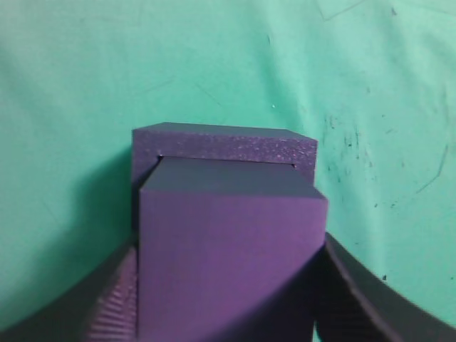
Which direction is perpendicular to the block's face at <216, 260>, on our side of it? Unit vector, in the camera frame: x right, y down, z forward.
x=0.07, y=0.19, z=-0.98
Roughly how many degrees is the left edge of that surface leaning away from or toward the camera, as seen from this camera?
3° toward
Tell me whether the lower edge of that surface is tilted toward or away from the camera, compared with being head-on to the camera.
away
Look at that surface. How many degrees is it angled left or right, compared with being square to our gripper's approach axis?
3° right
